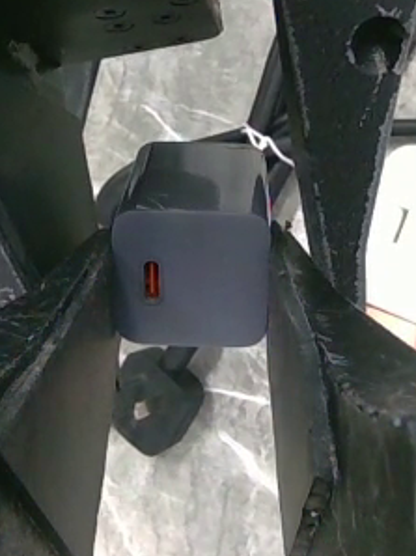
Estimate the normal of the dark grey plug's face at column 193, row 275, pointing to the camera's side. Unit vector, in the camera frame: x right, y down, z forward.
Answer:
x=-0.03, y=0.52, z=-0.86
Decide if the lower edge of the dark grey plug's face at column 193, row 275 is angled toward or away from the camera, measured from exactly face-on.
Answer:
away from the camera
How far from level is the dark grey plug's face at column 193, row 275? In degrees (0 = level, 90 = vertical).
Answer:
41°
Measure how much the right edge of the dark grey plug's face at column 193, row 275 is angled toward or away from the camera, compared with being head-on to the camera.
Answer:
toward the camera by 3°
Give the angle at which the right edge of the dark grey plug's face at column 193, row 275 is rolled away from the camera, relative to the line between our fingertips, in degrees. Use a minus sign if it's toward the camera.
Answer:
0
